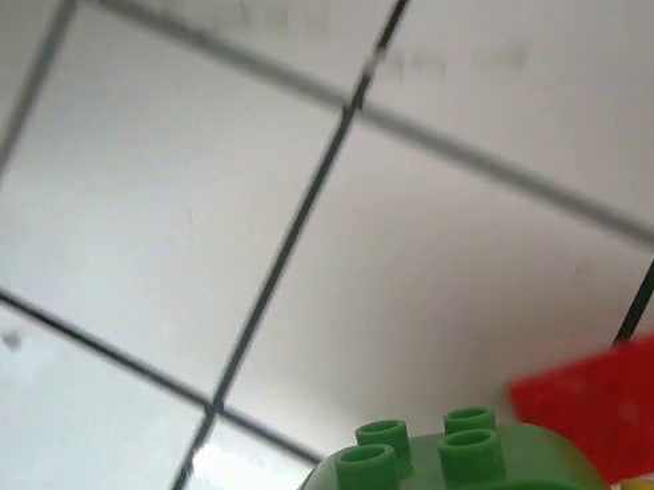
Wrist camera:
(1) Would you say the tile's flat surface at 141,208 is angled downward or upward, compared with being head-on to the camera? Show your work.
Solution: Normal (right, down, forward): (-0.28, -0.16, -0.95)
Result: Up.
